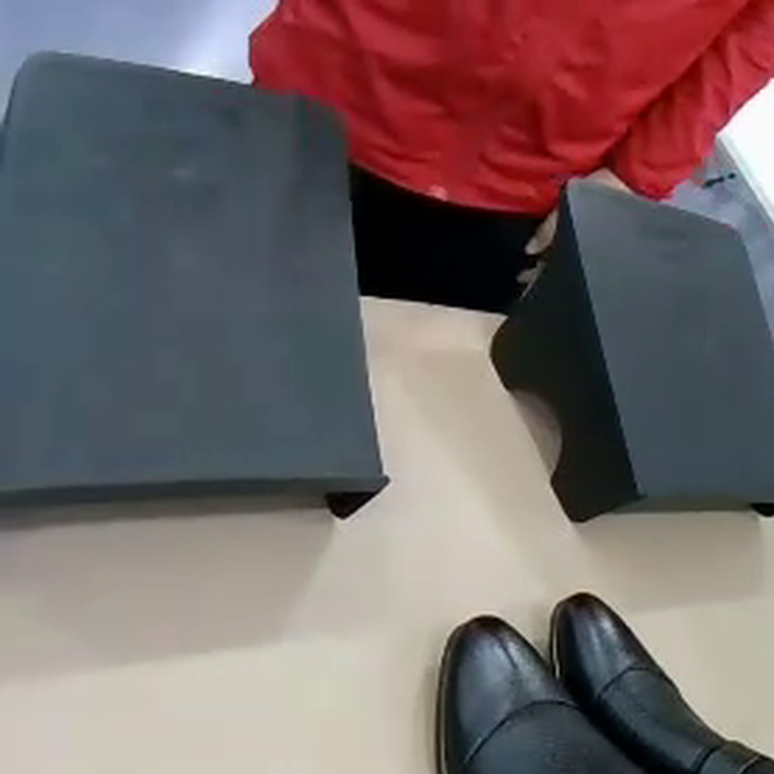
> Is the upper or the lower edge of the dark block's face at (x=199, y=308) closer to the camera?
the lower edge
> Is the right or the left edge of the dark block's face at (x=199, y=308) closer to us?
the left edge
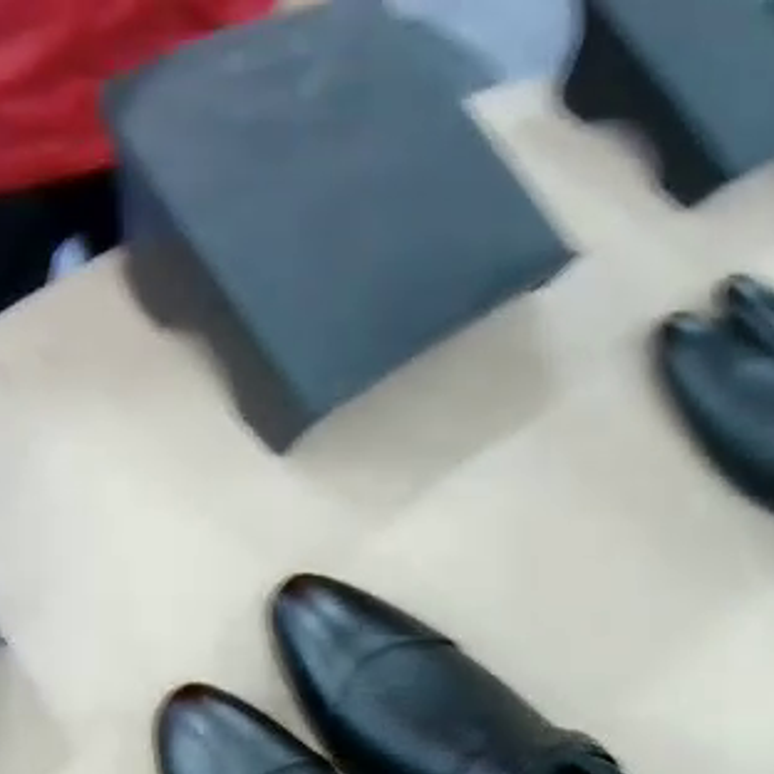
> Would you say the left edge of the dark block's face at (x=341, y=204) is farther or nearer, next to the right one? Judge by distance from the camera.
nearer
